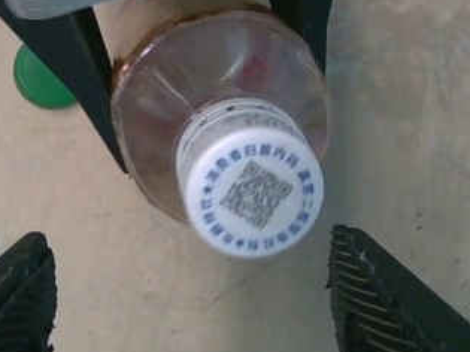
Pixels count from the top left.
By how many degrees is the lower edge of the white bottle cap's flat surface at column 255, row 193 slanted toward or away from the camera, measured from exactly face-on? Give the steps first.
Normal (right, down, forward): (0.19, 0.44, -0.88)
Result: 28° away

